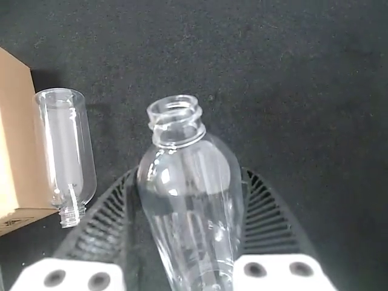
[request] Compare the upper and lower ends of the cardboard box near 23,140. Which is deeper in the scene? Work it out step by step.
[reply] Ends: lower 31,229; upper 16,49
Axis, upper to lower (right, down, forward): (0.33, 0.85, -0.41)
Result: upper
